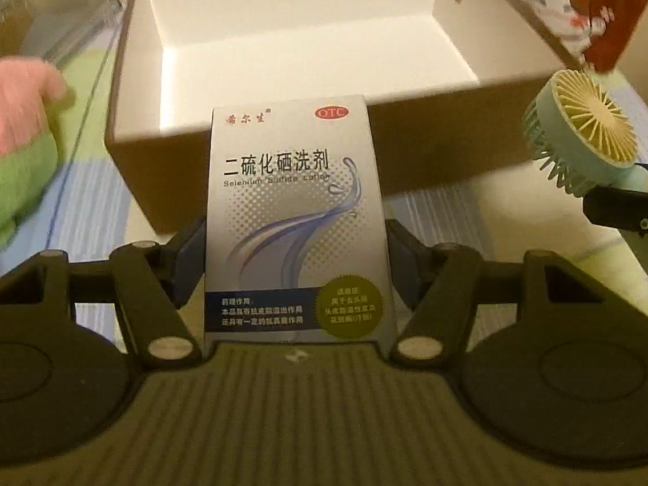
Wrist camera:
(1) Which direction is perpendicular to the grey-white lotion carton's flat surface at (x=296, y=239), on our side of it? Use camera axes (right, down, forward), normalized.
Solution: [0.01, -0.32, -0.95]
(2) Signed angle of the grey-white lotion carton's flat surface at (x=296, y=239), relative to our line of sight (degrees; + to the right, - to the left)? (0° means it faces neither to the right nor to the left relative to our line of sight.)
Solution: -3
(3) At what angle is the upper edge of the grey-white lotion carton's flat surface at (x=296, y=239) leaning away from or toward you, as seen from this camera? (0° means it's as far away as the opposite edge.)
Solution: Away by 19 degrees.
